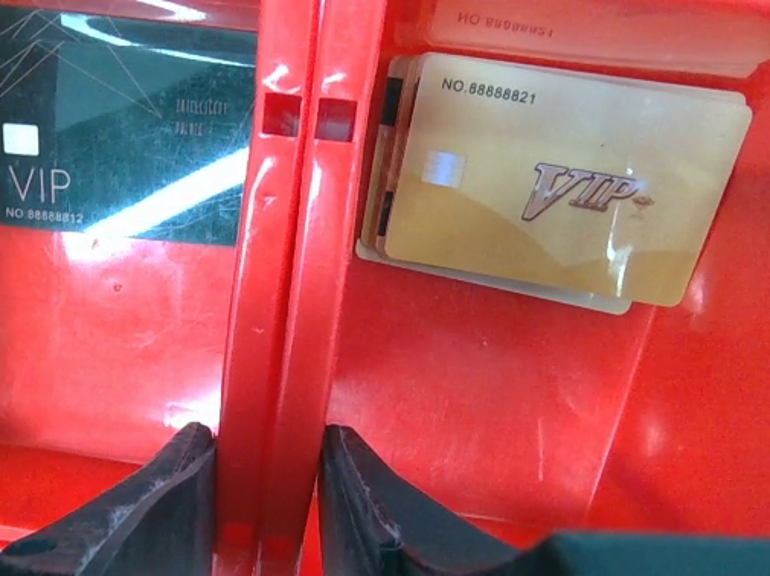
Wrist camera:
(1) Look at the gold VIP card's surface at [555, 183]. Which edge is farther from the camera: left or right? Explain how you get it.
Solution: Normal (right, down, forward): [0.07, 0.18, -0.98]
Result: the right edge
